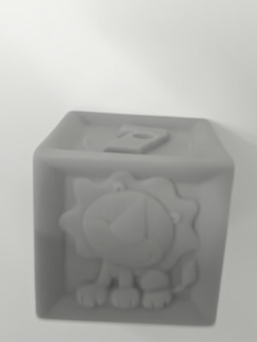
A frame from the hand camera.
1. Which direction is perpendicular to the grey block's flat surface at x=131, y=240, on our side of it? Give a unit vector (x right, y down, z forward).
x=-0.03, y=0.31, z=-0.95
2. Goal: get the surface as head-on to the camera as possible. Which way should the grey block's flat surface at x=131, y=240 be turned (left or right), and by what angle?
Turn it right by 1°
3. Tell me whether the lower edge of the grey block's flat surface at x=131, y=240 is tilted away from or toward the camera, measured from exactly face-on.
Away from the camera
